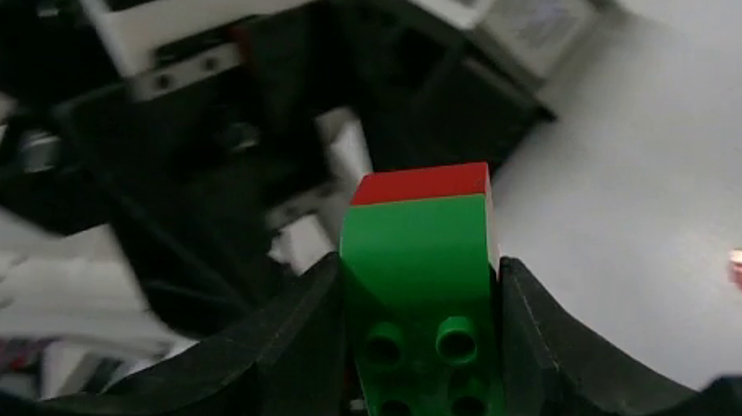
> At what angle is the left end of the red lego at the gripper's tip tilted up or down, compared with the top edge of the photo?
Down by 5°
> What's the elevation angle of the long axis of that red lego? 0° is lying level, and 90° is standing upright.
36°
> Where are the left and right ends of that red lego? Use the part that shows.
x=349, y=191 and x=488, y=178
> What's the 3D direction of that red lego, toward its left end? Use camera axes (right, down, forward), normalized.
x=-0.99, y=0.09, z=0.13
